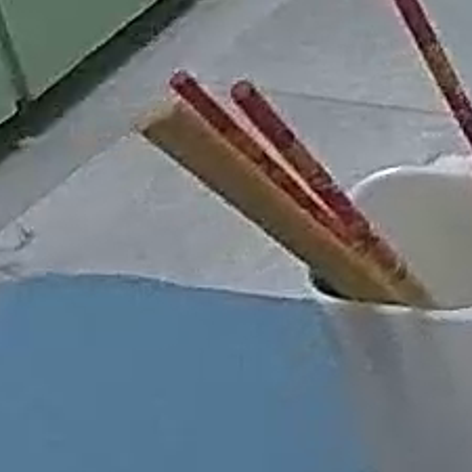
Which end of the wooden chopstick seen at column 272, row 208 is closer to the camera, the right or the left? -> Left.
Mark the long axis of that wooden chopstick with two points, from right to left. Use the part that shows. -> column 390, row 309 and column 155, row 106
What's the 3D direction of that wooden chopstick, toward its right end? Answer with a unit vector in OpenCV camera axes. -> (0.62, 0.51, 0.60)
